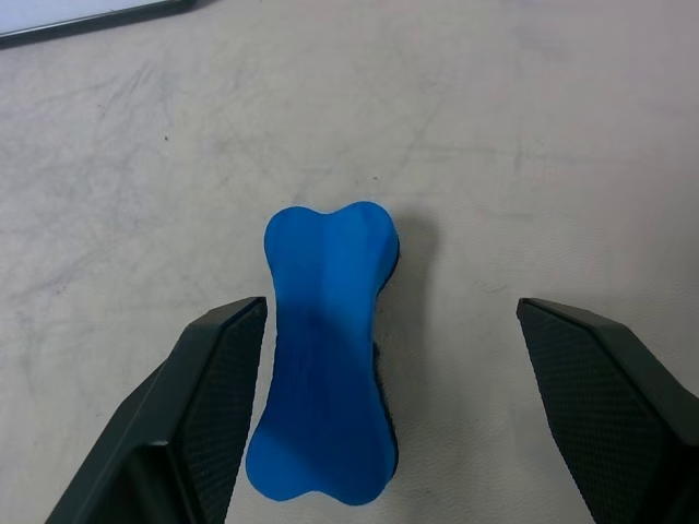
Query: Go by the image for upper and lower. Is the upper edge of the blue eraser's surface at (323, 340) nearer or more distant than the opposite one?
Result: more distant
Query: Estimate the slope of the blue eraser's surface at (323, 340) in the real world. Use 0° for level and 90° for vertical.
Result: 5 degrees
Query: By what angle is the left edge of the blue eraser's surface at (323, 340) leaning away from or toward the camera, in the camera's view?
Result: 10 degrees away
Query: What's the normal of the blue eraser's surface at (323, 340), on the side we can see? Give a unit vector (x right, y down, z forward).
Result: (-0.11, -0.38, -0.92)
